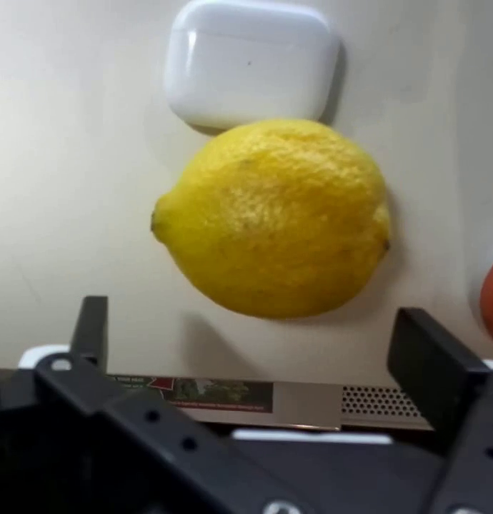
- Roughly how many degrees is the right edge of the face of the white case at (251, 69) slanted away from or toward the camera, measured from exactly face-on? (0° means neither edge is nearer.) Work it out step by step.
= Normal (right, down, forward): x=0.07, y=0.14, z=-0.99
Result: 4° away
